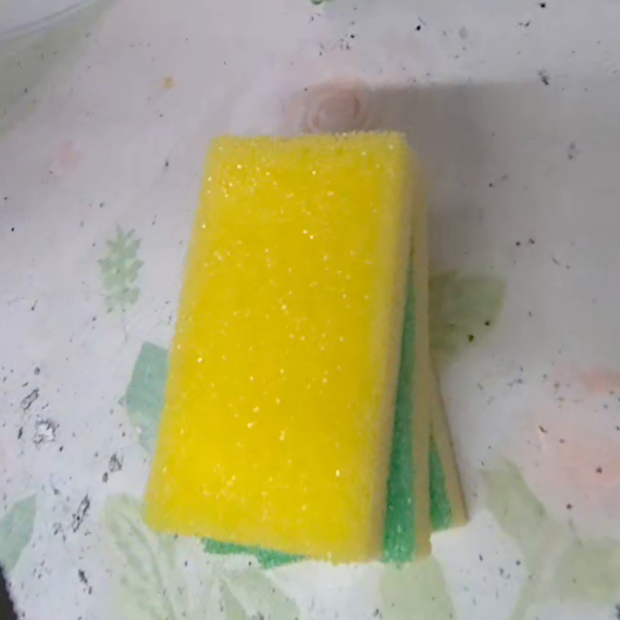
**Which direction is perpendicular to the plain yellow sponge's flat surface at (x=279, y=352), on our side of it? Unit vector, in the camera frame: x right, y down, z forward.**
(-0.38, -0.19, -0.91)

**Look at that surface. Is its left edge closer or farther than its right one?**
Farther.

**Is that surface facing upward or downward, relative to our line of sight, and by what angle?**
9° up.

